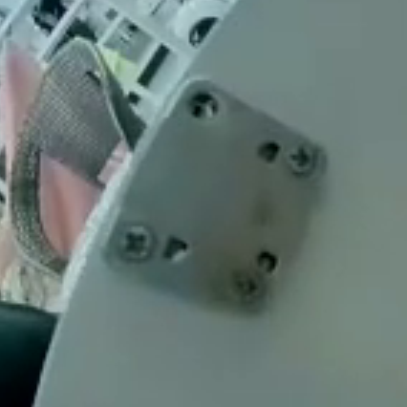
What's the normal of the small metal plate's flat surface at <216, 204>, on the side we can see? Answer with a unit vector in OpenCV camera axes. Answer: x=0.08, y=-0.07, z=-0.99
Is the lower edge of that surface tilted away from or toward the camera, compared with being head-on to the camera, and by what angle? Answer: toward by 4 degrees
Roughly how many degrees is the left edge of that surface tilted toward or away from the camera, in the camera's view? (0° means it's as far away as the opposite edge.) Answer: toward by 6 degrees
